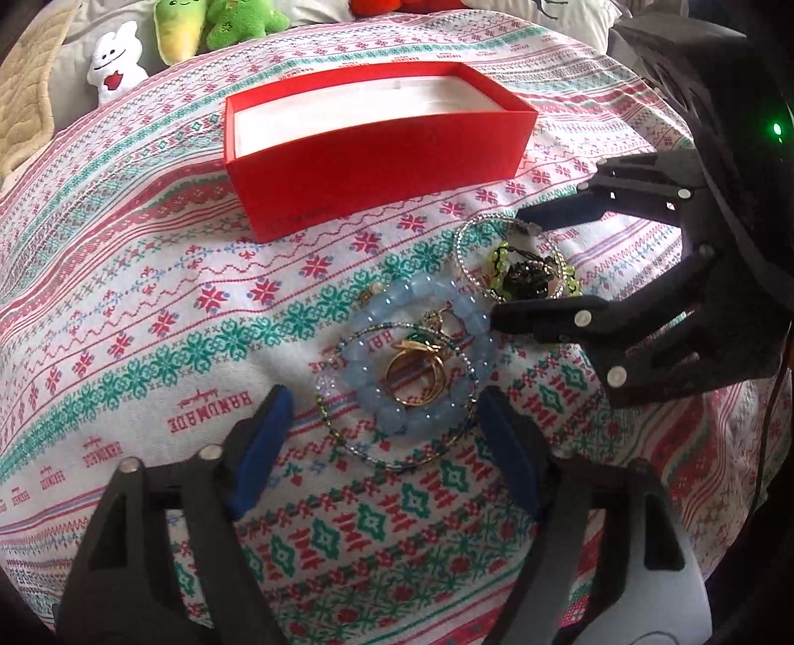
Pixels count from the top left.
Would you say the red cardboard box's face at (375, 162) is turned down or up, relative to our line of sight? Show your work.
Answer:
Normal (right, down, forward): [0.39, 0.84, -0.37]
Result: Down
